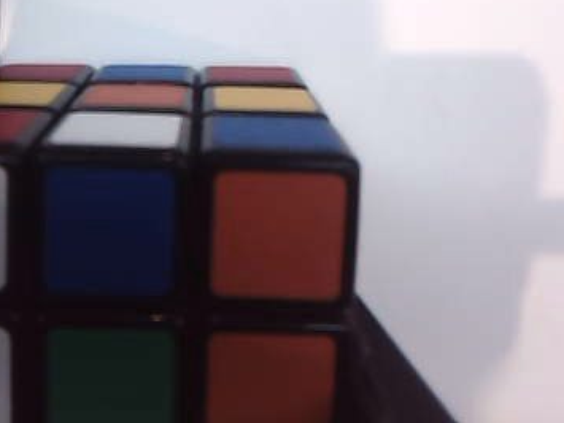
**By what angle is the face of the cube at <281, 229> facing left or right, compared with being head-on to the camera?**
right by 6 degrees

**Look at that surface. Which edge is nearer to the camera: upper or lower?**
upper

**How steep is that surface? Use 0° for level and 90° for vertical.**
5 degrees

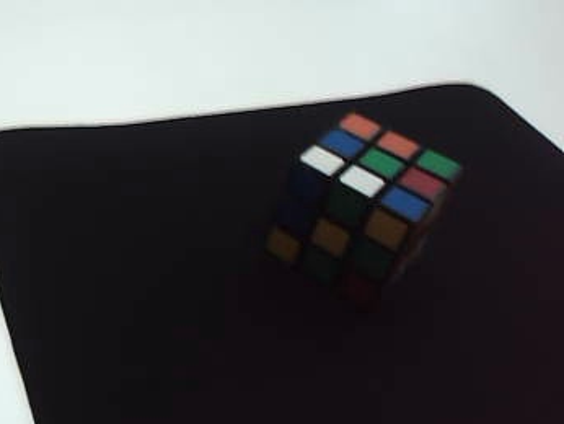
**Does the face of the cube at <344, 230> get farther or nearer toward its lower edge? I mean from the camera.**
farther

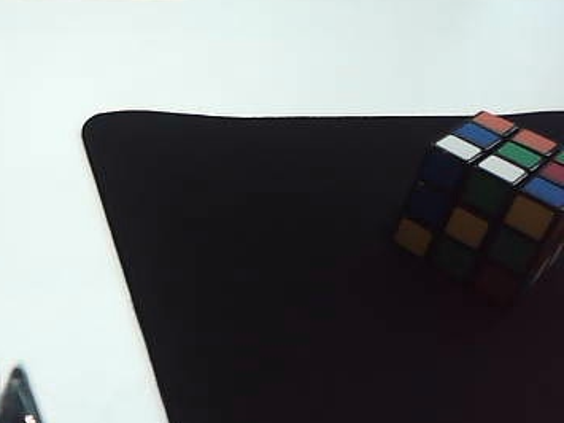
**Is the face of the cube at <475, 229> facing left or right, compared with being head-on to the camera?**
left

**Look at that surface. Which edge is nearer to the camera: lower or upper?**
upper

